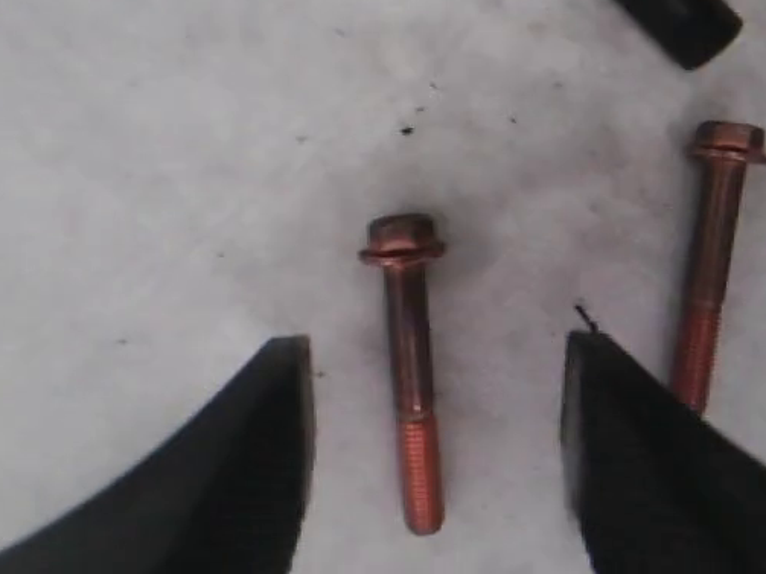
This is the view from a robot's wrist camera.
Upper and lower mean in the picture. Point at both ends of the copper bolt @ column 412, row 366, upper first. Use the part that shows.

column 399, row 215 and column 426, row 534

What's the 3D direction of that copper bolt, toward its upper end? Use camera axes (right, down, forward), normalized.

x=-0.09, y=-0.98, z=-0.19

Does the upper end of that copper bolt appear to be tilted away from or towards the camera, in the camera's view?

Towards.

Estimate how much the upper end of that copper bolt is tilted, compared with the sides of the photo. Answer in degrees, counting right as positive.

-5

